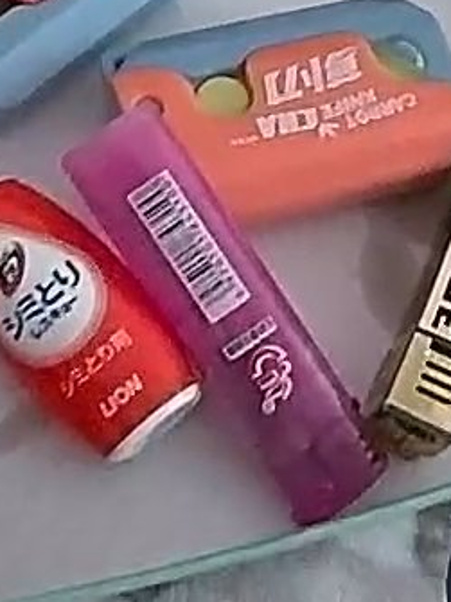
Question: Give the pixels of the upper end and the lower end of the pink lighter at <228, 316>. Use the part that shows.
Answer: <105, 125> and <346, 508>

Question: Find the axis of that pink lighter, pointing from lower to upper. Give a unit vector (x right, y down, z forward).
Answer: [-0.53, -0.83, -0.14]

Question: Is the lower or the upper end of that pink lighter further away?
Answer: Lower.

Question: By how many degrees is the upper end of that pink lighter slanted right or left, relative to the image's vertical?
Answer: Left by 32 deg.

